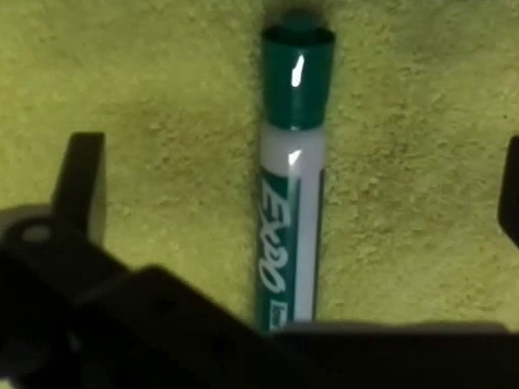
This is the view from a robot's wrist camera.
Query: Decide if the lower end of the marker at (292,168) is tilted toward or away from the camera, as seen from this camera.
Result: Away.
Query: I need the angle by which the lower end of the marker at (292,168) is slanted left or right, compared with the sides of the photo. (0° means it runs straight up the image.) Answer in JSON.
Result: {"direction": "left", "degrees": 3}
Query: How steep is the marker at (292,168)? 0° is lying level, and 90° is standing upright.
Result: 0°.
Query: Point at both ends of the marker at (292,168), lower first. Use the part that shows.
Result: (282,334) and (301,12)
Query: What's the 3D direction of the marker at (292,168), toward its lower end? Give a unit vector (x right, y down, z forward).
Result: (-0.04, 0.84, 0.54)
